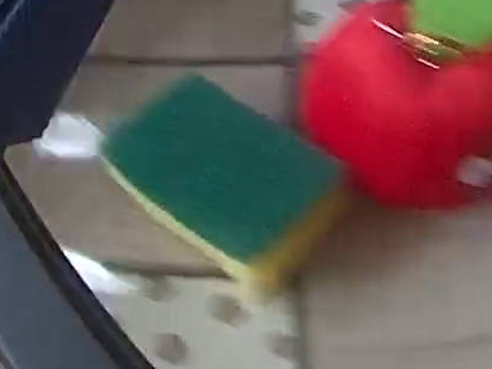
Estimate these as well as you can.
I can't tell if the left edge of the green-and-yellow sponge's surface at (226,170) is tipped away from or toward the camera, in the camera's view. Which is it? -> Away from the camera.
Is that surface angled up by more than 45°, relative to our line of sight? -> No.
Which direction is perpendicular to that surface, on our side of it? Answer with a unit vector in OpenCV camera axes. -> x=-0.23, y=-0.47, z=-0.85
